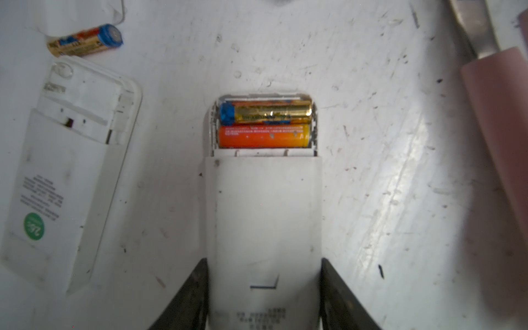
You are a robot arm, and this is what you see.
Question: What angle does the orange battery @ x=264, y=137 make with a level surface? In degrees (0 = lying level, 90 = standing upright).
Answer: 4 degrees

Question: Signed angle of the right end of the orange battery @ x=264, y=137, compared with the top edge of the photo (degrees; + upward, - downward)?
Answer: 0

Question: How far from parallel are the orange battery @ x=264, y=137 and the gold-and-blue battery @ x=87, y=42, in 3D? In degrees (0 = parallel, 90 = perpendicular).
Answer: 8 degrees

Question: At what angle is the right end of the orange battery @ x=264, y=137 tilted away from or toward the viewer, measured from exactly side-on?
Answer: toward the viewer by 6 degrees

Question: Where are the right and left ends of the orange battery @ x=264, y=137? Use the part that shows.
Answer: x=310, y=137 and x=218, y=137

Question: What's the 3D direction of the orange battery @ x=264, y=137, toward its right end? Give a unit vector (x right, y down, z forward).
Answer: x=1.00, y=0.01, z=-0.09

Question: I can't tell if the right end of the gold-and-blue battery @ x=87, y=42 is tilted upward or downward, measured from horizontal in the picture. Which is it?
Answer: upward

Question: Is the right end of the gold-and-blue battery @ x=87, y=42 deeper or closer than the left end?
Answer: closer

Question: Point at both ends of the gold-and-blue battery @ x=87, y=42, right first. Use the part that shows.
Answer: x=120, y=33 and x=50, y=52

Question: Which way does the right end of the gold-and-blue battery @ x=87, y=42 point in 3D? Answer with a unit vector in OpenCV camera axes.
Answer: x=0.98, y=-0.12, z=-0.15

